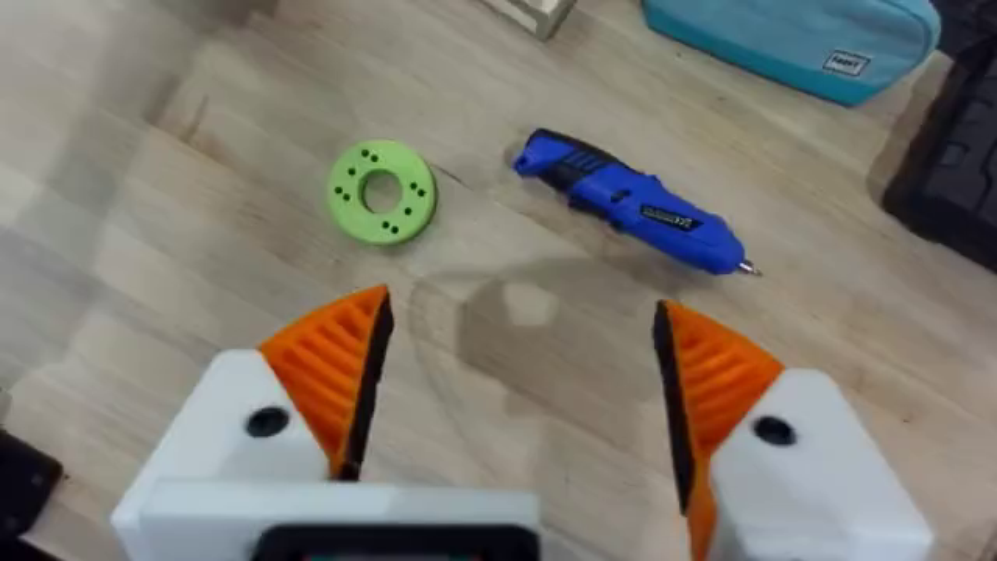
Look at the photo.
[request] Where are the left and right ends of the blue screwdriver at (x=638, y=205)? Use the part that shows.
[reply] (x=525, y=141) and (x=759, y=274)
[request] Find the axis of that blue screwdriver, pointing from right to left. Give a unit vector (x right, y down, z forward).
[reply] [-0.86, -0.50, 0.04]
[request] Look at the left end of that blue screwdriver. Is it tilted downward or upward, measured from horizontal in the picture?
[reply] Up
